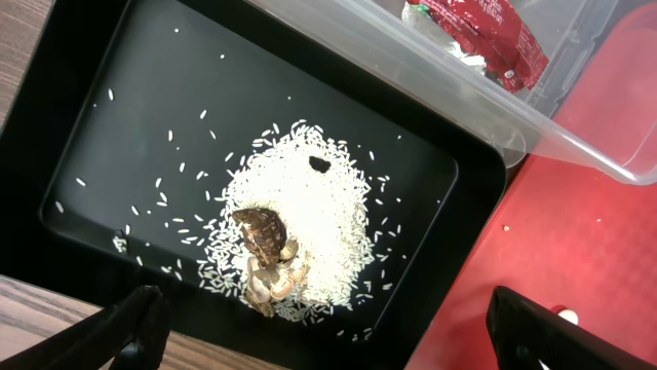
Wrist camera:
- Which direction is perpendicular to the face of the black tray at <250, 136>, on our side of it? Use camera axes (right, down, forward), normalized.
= (0.18, 0.18, -0.97)
